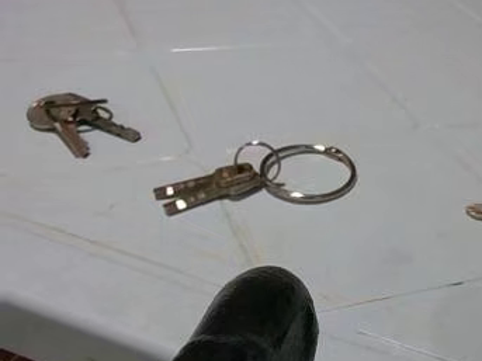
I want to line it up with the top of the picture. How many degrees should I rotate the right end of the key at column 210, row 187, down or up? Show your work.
Ends: right column 260, row 172; left column 157, row 203
Result: turn it 17° down
